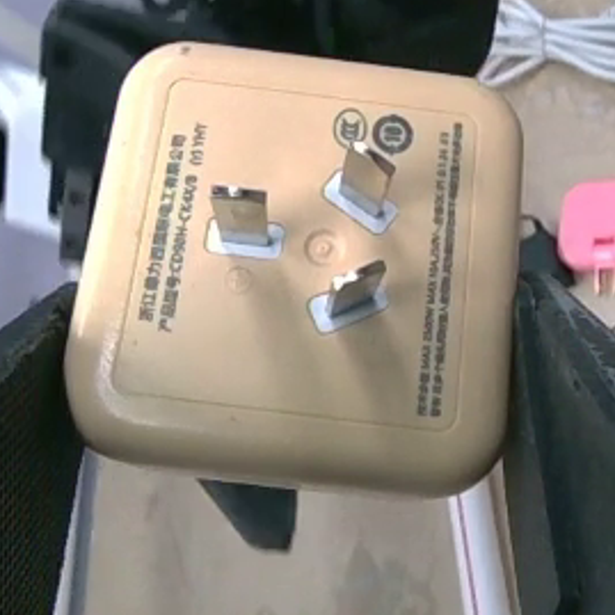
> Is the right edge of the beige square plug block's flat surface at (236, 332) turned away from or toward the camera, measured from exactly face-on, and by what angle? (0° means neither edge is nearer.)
Toward by 5 degrees
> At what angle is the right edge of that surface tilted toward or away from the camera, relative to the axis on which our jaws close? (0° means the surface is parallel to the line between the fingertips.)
Away by 2 degrees
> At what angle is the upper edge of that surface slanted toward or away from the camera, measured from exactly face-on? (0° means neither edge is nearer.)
Away by 6 degrees
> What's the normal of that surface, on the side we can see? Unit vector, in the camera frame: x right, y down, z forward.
x=-0.01, y=-0.13, z=-0.99
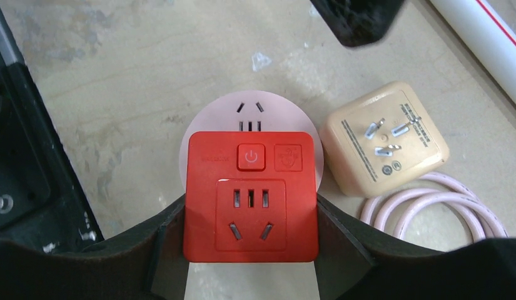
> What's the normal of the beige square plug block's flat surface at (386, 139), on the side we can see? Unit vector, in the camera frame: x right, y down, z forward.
x=-0.07, y=-0.23, z=-0.97
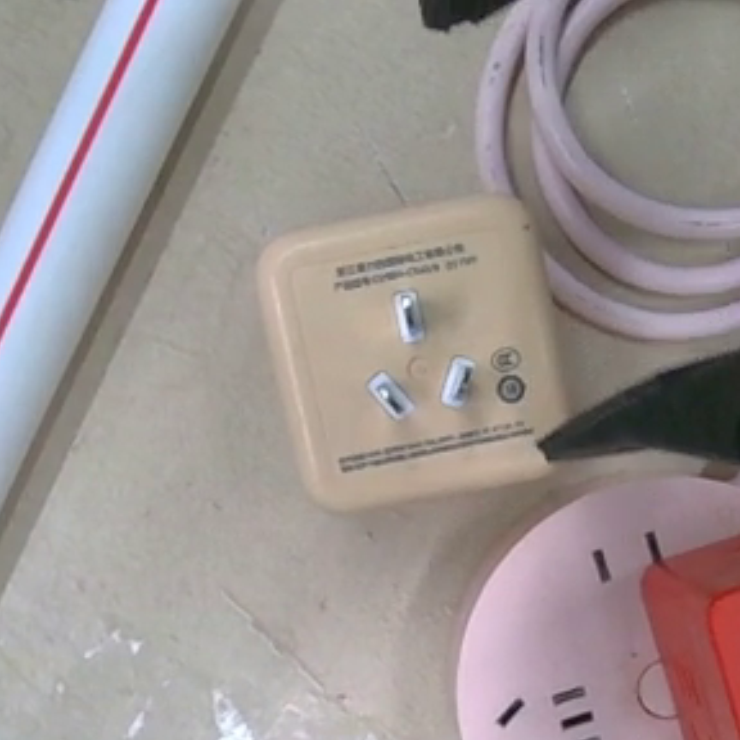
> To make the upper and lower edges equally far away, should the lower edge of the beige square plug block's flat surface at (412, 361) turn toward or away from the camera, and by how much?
Turn it away from the camera by 4 degrees
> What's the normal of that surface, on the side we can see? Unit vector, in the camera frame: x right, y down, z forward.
x=-0.04, y=-0.06, z=-1.00
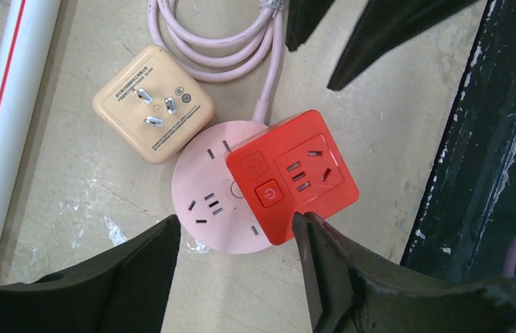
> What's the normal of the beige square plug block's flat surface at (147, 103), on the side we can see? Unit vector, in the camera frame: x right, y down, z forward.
x=0.15, y=0.13, z=-0.98
